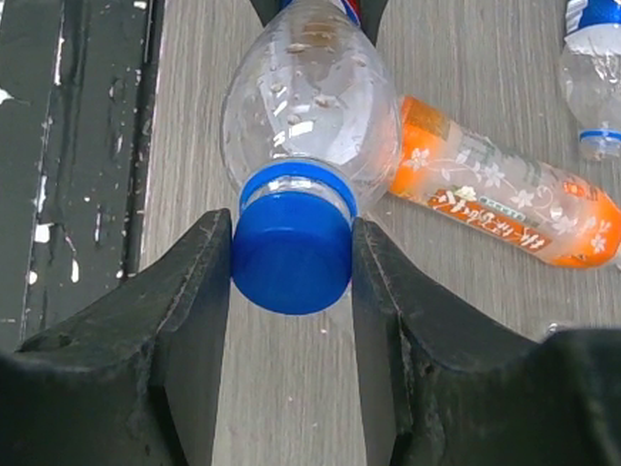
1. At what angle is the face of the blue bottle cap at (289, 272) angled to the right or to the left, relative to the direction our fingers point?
To the right by 1 degree.
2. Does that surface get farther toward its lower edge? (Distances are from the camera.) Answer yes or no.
Yes.
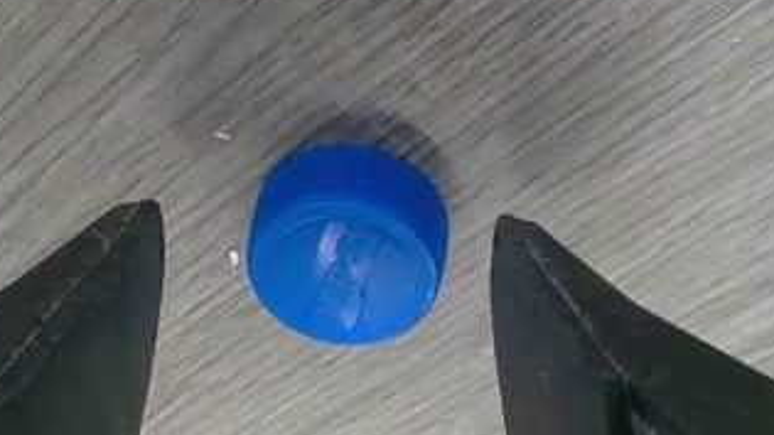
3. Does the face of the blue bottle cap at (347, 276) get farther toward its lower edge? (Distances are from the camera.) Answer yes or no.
Yes.
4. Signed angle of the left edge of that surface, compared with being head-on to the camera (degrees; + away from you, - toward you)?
8
